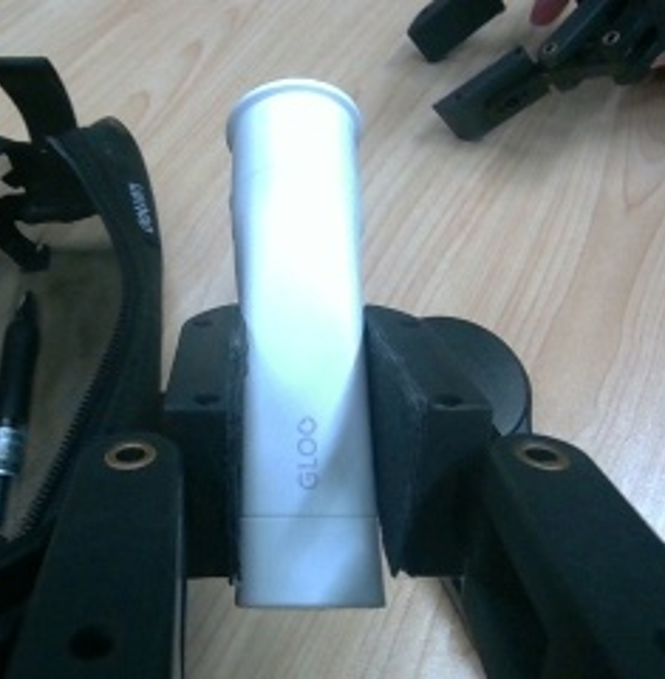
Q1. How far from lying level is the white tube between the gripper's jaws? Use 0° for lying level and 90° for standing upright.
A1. 10 degrees

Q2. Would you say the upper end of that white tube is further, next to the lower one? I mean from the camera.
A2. Yep

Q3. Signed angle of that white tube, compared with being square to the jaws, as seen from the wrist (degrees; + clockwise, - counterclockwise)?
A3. -1

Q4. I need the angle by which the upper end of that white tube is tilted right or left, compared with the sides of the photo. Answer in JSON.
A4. {"direction": "left", "degrees": 3}

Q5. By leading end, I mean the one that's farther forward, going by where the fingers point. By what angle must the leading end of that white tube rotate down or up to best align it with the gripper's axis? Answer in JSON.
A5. {"turn": "down", "degrees": 50}

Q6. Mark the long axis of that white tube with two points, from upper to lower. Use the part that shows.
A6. x=287, y=80 and x=315, y=606

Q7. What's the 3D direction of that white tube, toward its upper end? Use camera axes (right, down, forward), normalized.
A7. (-0.07, -0.92, 0.38)

